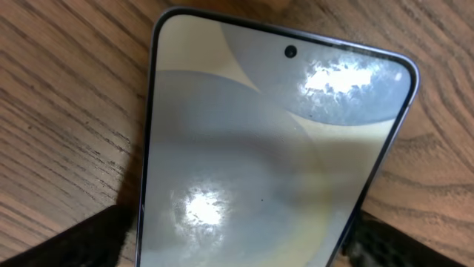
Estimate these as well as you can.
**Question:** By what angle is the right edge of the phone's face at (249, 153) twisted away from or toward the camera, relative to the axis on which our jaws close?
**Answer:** Toward by 1 degree.

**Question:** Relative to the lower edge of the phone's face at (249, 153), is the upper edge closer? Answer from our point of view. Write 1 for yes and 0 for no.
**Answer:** 1

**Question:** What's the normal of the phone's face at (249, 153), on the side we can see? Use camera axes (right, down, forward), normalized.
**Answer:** (-0.03, 0.33, -0.94)

